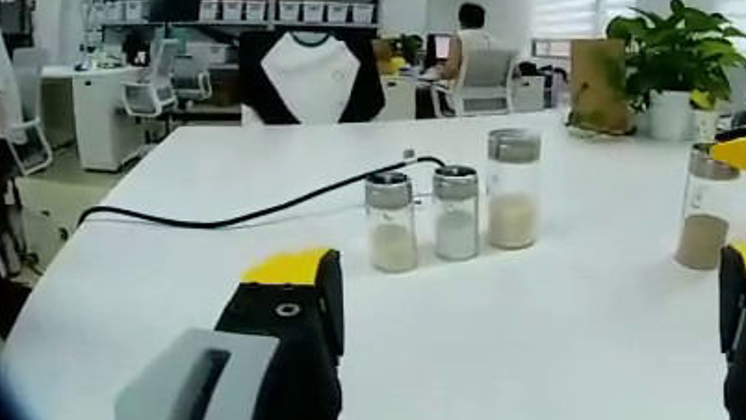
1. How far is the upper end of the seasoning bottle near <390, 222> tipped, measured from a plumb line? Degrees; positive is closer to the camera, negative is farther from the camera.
-1
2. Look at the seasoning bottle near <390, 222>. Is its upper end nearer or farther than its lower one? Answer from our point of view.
nearer
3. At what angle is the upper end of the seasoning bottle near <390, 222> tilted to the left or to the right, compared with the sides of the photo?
4 degrees left
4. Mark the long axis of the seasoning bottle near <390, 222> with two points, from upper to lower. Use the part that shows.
<388, 171> and <395, 272>
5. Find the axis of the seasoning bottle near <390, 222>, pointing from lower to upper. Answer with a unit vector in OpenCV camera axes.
(-0.05, -0.93, -0.37)
